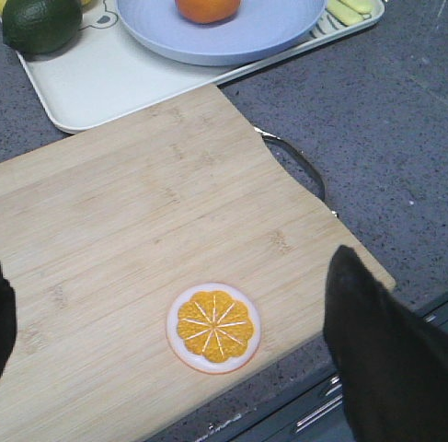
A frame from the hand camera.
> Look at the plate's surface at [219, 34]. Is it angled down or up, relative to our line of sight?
Up
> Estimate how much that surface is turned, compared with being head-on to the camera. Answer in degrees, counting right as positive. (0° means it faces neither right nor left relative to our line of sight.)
0
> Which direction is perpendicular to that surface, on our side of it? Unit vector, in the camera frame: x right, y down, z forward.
x=0.02, y=-0.56, z=-0.83
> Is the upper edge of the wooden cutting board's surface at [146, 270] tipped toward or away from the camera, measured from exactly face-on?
Away from the camera
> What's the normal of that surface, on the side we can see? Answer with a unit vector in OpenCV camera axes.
x=0.03, y=-0.56, z=-0.83
